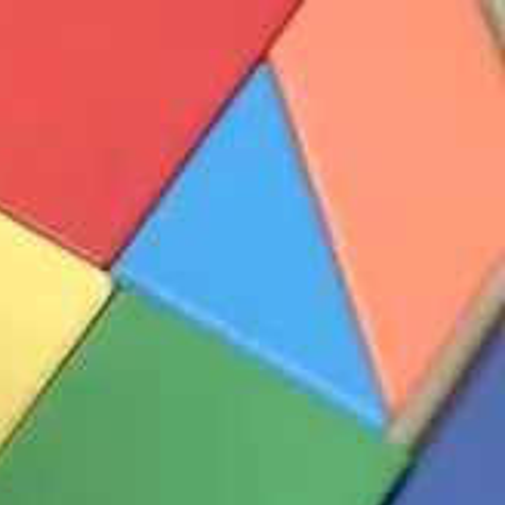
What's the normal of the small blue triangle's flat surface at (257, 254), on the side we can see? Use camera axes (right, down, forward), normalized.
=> [0.35, -0.50, -0.79]
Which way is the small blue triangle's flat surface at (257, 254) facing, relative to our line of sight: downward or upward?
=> up
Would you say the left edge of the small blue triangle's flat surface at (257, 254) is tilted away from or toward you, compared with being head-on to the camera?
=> toward
